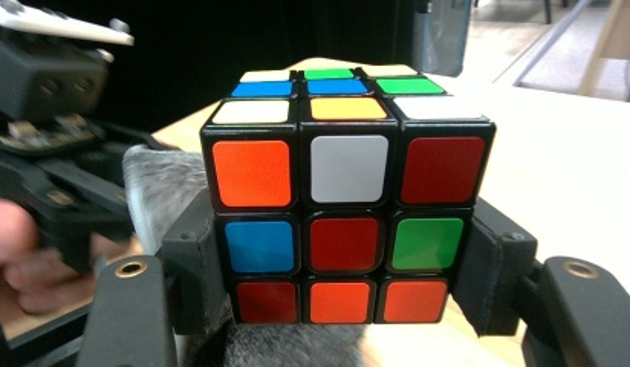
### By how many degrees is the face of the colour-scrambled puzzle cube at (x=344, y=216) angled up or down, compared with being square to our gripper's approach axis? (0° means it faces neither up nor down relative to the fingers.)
Down by 8 deg

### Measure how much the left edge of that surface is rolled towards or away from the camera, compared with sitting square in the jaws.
Towards the camera by 1 deg

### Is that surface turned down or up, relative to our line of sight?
Down

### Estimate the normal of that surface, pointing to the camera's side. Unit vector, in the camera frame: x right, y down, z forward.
x=0.05, y=0.44, z=-0.90

